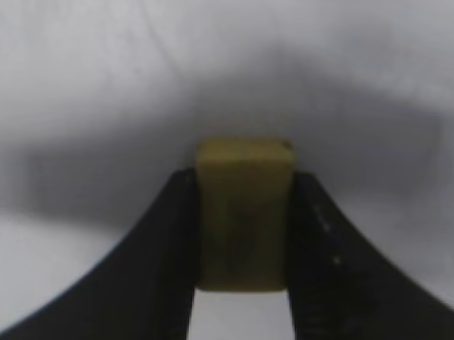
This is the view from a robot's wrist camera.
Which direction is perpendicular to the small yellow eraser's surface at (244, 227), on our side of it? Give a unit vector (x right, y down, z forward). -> (0.03, 0.39, -0.92)
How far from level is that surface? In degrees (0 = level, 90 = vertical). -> 4 degrees
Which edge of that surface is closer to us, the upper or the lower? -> Upper
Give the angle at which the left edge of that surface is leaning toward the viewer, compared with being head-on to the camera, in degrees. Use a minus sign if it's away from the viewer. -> 4
